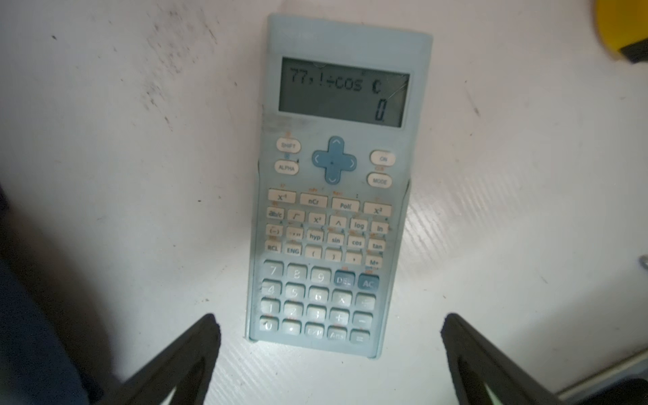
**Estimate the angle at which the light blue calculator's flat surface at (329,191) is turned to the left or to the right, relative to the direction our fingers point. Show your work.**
Normal (right, down, forward): (-0.06, 0.18, -0.98)
Fingers: (0.02, -0.47, 0.88)
Result: 2 degrees left

